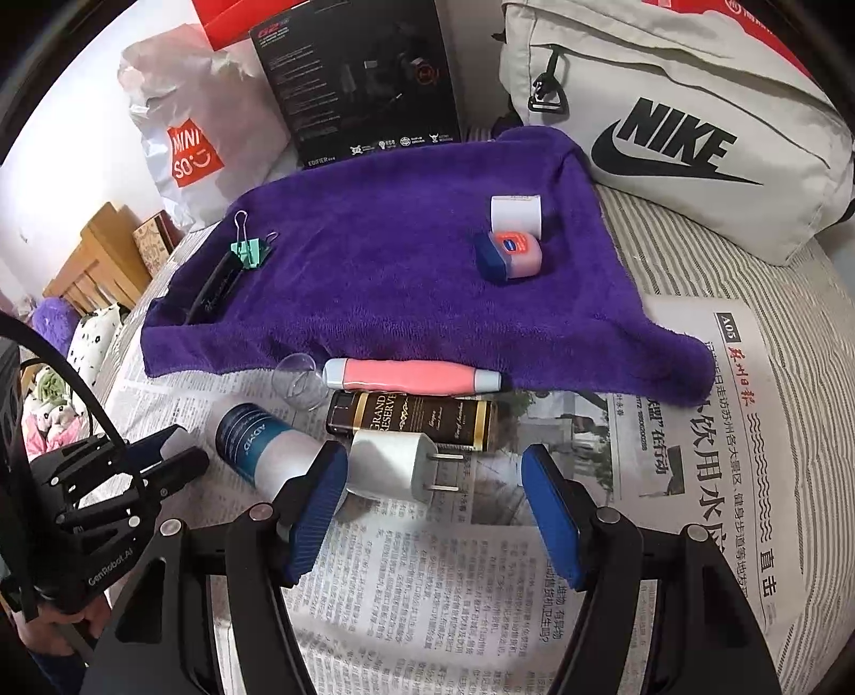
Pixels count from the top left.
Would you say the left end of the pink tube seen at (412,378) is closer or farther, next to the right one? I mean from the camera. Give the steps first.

Ends: left (323,372); right (502,383)
Axis, right to left (right, down, forward): (-0.97, -0.03, 0.24)
Result: farther

